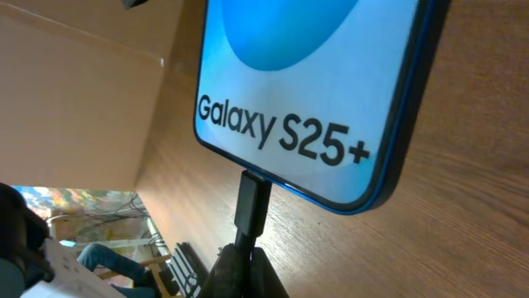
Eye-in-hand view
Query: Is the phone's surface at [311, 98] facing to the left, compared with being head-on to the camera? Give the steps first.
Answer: Normal (right, down, forward): x=-0.71, y=0.00, z=-0.70
Result: yes
